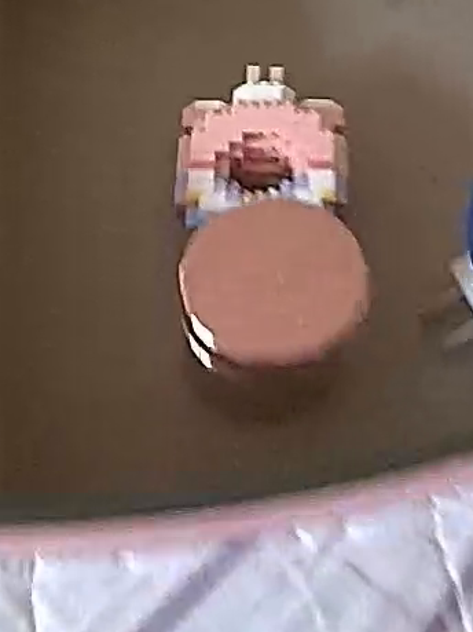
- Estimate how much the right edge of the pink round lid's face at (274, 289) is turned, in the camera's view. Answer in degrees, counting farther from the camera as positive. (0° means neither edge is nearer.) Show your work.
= Normal (right, down, forward): [0.04, -0.35, -0.93]
Result: 5
